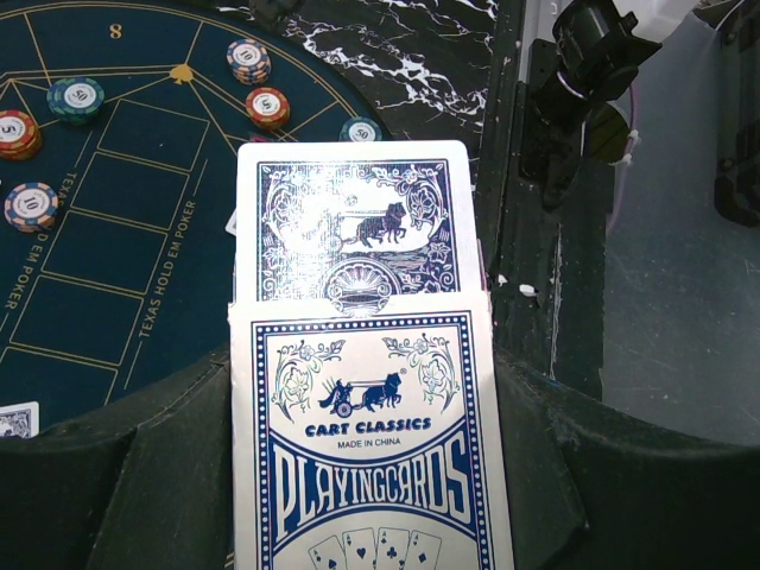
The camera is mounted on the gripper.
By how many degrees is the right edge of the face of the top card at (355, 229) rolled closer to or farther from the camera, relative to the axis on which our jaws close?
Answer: 2 degrees farther from the camera
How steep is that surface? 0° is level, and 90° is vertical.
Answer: 8 degrees
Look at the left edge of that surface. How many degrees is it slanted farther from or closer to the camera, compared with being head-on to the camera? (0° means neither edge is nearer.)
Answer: 1 degree closer to the camera
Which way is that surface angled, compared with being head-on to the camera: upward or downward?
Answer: upward
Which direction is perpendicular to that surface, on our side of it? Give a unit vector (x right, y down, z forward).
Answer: (0.07, -0.27, -0.96)
